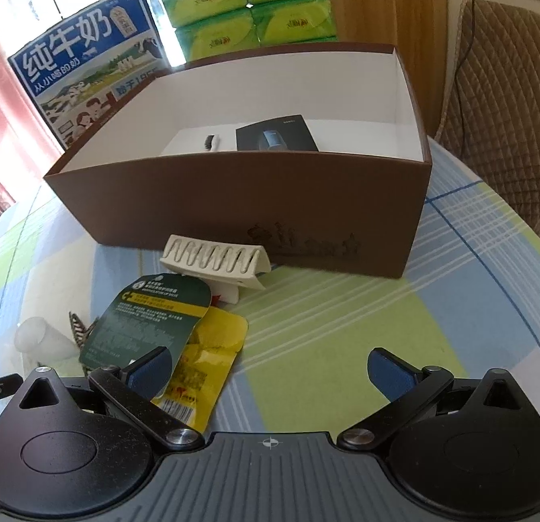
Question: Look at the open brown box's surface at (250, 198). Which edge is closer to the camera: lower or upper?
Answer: The upper edge.

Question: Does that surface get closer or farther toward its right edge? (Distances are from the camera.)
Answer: Closer.

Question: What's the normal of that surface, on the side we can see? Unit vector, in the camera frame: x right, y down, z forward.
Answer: [-0.26, 0.82, -0.50]

